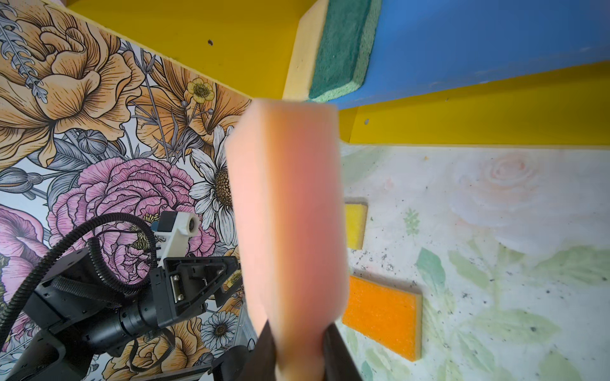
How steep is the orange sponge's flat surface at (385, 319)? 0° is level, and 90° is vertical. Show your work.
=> Normal (right, down, forward): x=-0.81, y=-0.20, z=-0.56
Up: x=-0.81, y=-0.19, z=-0.56
Result: 0 degrees
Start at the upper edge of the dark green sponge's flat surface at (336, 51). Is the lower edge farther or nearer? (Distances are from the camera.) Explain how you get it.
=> Normal (right, down, forward): x=-0.81, y=-0.20, z=-0.55
Result: nearer
